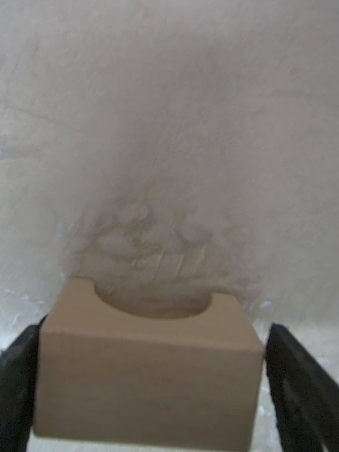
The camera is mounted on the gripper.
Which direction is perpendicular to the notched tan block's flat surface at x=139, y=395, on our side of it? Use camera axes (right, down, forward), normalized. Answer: (0.07, 0.22, -0.97)
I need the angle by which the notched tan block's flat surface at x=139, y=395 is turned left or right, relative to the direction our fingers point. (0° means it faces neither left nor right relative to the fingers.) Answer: Right by 1°.
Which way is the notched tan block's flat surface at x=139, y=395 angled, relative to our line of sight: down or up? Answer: Down.
